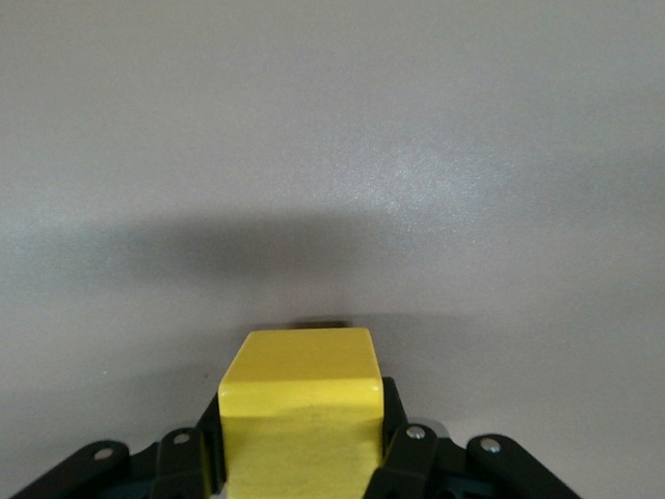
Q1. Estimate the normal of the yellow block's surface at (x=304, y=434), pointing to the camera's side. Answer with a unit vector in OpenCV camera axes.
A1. [-0.01, 0.12, -0.99]

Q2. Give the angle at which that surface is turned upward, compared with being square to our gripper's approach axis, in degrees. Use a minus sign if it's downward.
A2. -1

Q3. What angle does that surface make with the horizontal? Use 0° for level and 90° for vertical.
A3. 3 degrees.

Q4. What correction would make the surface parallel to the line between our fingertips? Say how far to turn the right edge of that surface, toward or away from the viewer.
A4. Turn it away from the viewer by 1 degree.

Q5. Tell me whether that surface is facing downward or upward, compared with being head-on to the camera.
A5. Down.

